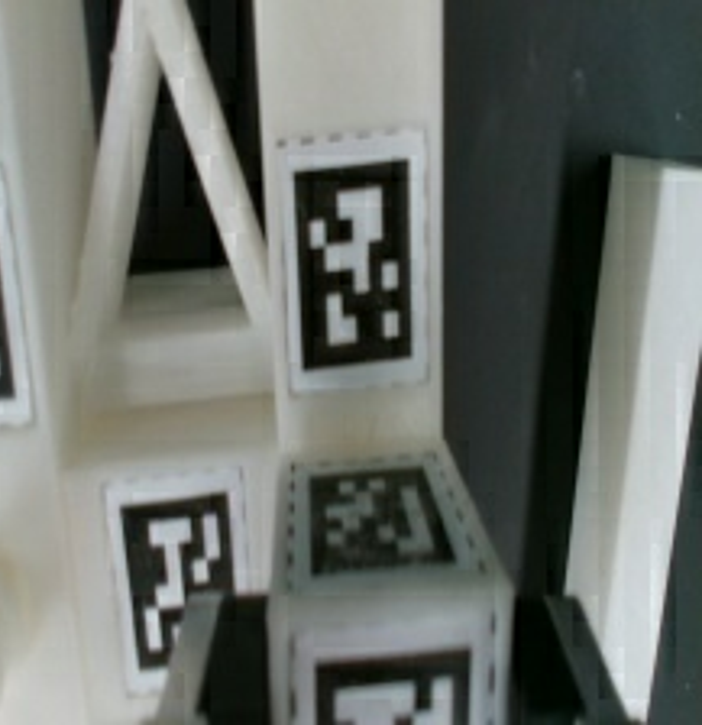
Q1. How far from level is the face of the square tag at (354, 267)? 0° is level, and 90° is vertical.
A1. 6 deg.

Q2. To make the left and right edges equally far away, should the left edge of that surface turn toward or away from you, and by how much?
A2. Turn it 1 deg away from me.

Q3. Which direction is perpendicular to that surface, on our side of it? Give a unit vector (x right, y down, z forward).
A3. (0.01, 0.20, -0.98)

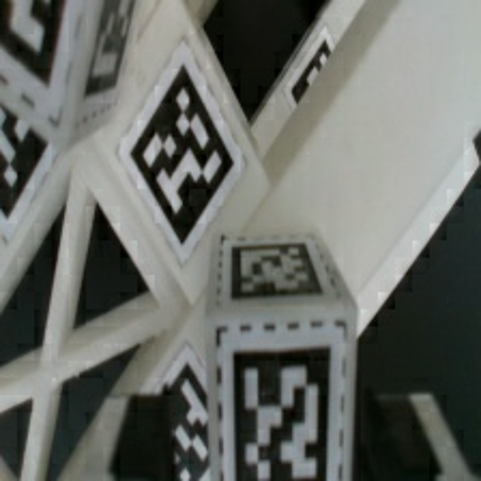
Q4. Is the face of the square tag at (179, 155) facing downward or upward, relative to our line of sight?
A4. Down.

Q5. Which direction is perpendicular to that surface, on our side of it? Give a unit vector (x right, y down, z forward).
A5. (0.06, 0.29, -0.95)

